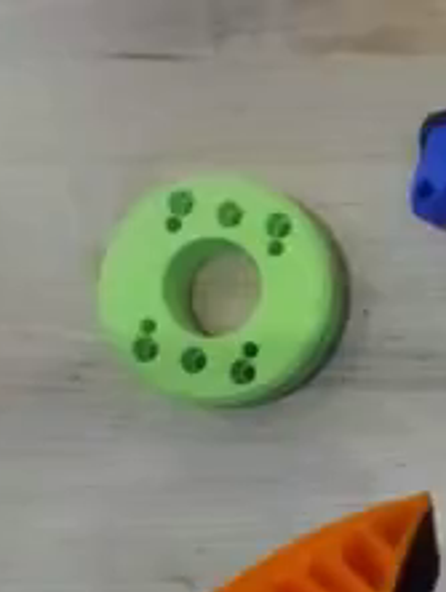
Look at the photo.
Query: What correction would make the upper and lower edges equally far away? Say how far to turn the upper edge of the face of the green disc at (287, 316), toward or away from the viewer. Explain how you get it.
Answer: Normal (right, down, forward): x=-0.41, y=-0.19, z=-0.89
Result: Turn it 11 degrees toward the viewer
